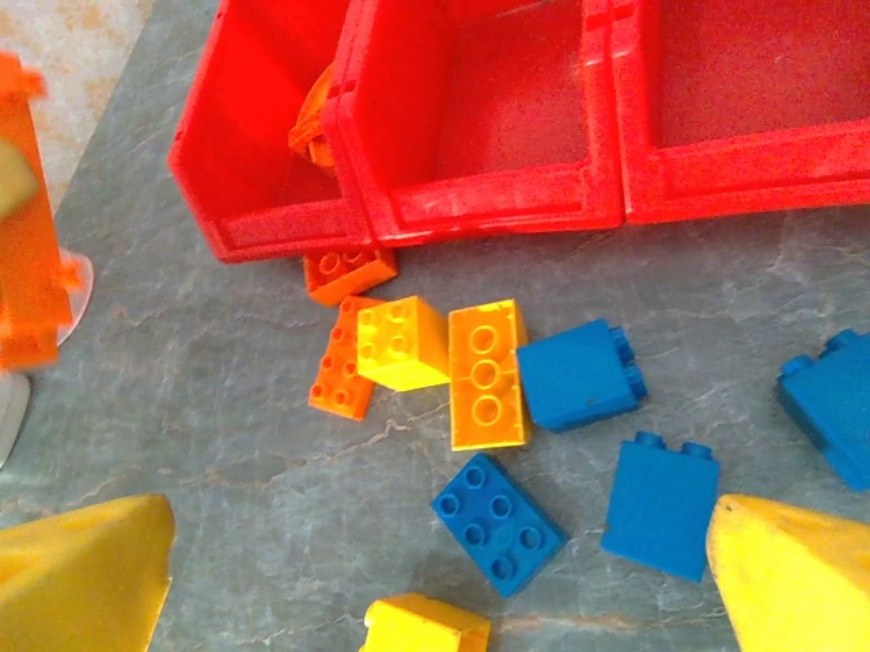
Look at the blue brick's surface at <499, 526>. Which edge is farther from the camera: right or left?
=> left
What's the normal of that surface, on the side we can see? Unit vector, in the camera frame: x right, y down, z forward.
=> (-0.42, -0.33, -0.84)
